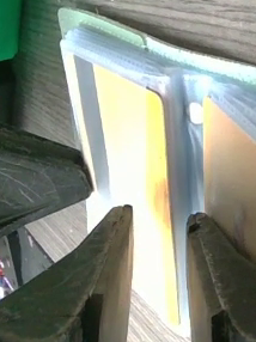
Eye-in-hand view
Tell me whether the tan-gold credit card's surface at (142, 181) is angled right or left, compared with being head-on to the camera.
Left
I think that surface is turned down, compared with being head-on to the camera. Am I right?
Yep
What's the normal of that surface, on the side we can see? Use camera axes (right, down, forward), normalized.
(-0.86, 0.31, -0.41)
